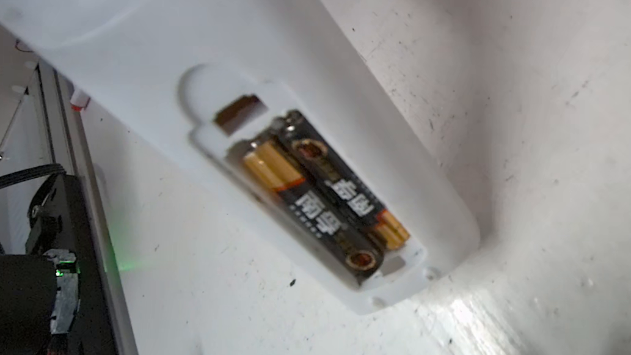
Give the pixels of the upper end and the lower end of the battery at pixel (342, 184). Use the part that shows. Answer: (280, 116) and (401, 247)
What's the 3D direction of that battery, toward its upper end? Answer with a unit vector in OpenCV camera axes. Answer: [-0.66, -0.68, -0.31]
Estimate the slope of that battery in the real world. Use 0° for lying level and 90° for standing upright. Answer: 54°
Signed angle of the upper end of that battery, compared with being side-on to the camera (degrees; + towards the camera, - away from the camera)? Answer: 22
